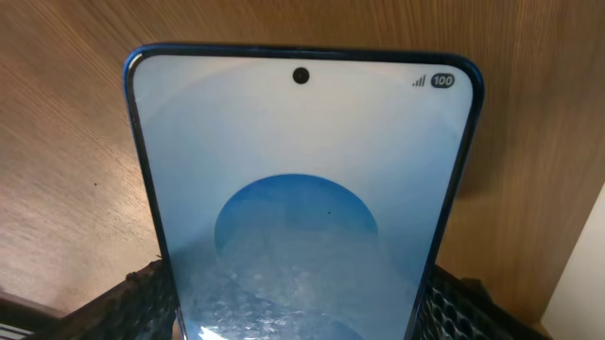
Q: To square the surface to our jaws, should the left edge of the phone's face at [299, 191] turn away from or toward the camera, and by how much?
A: Turn it toward the camera by 2 degrees
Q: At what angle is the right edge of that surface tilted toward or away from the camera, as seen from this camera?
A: Toward by 3 degrees
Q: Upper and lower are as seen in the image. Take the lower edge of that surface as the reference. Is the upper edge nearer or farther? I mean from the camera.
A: Nearer
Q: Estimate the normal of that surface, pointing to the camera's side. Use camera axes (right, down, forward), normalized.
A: [-0.04, 0.41, -0.91]
